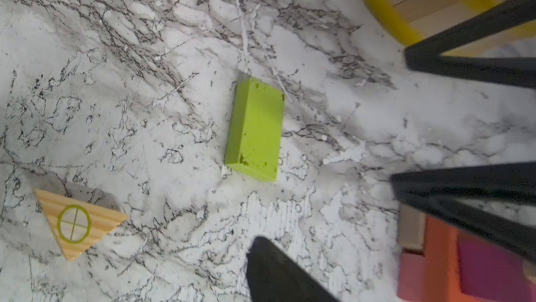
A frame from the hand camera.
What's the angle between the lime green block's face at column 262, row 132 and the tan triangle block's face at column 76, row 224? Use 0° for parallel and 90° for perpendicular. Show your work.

Normal (right, down, forward): x=0.67, y=-0.13, z=-0.73
Other normal: x=0.67, y=-0.13, z=-0.73
Result: 0°

